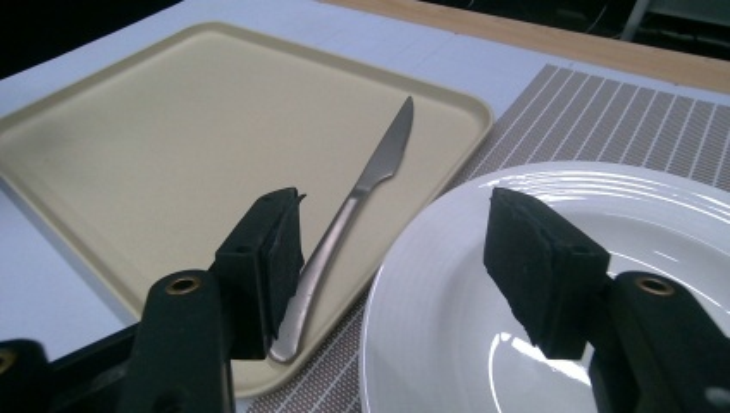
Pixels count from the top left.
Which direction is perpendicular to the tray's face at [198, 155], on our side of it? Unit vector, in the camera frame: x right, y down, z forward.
[-0.10, -0.65, -0.76]
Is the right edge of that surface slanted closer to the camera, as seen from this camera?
Yes.
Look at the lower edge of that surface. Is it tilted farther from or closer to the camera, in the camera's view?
Closer.
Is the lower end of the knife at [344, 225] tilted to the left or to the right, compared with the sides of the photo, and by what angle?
Left by 31 degrees.
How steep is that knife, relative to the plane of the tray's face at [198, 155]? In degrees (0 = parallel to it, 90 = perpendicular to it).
0 degrees.
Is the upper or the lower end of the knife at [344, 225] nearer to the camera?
Lower.
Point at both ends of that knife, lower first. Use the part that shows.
[266, 356] and [418, 101]
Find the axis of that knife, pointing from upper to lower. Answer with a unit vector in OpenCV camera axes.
[-0.41, 0.71, -0.57]
